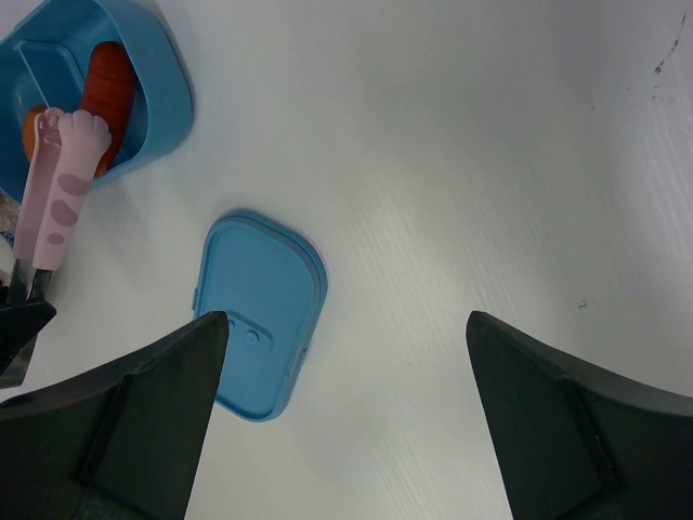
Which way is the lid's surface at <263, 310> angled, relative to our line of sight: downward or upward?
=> Downward
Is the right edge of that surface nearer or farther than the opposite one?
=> Nearer
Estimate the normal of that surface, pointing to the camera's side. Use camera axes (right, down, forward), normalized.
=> x=-0.41, y=0.34, z=-0.85
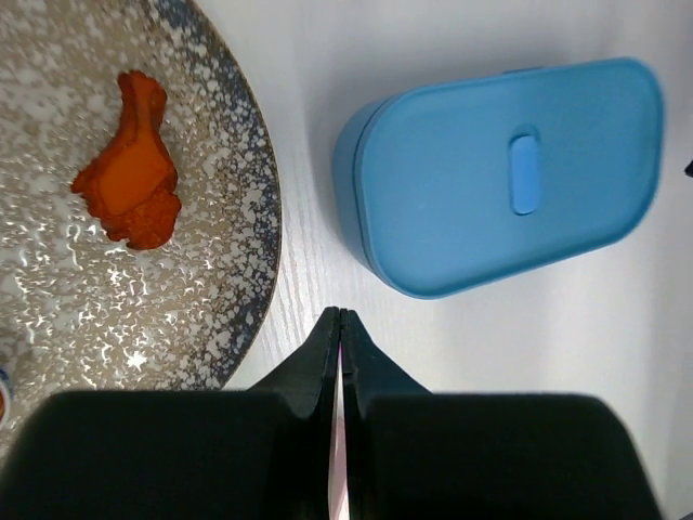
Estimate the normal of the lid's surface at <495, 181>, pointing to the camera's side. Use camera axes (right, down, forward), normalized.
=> x=0.34, y=0.23, z=-0.91
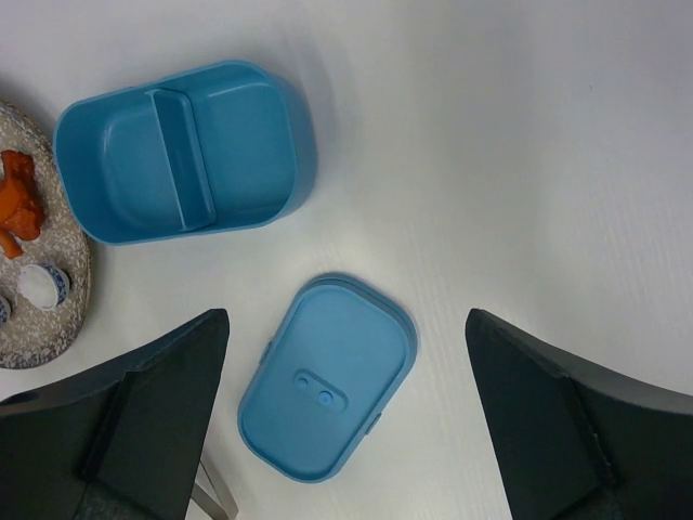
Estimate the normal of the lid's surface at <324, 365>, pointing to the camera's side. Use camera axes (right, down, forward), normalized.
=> x=-0.29, y=0.24, z=-0.93
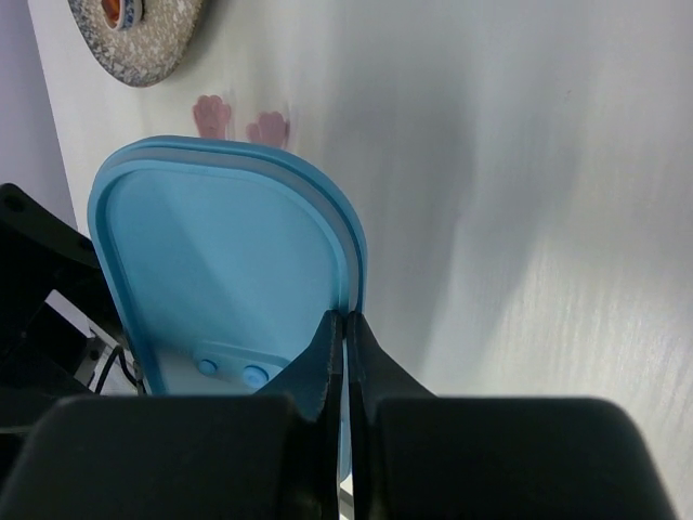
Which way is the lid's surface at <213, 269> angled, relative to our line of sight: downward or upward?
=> Downward
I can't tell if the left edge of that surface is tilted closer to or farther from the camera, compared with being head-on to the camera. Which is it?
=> Farther from the camera
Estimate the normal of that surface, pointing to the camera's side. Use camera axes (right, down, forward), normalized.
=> x=-0.26, y=0.49, z=-0.83
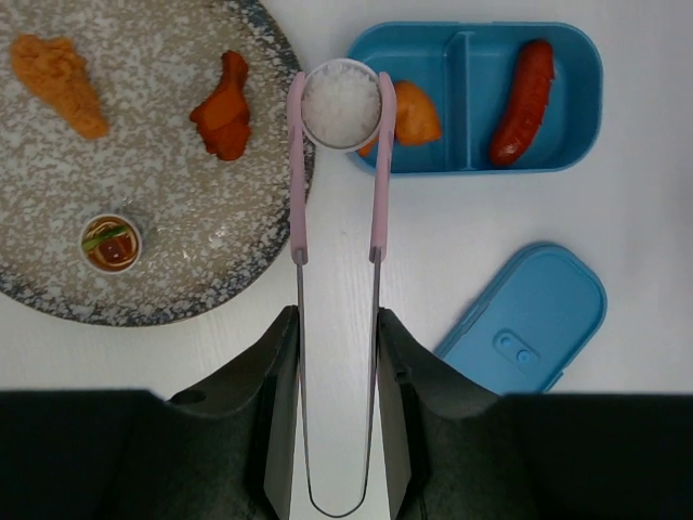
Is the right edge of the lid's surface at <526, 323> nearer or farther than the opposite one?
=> Farther
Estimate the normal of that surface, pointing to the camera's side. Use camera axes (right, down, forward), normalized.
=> x=0.10, y=0.12, z=-0.99
